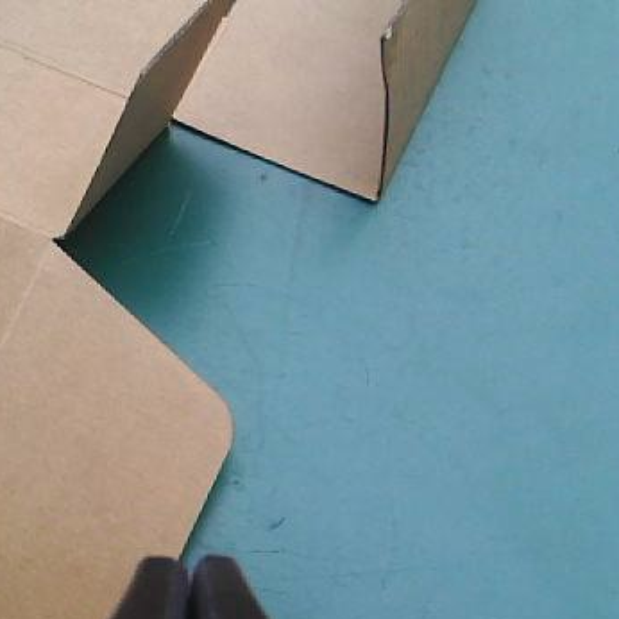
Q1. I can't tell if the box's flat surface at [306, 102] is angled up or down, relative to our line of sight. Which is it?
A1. Up.

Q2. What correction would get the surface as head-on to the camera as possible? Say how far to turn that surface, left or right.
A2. Turn it 5 degrees left.

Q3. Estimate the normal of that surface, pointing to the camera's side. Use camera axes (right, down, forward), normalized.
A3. x=0.09, y=-0.40, z=-0.91

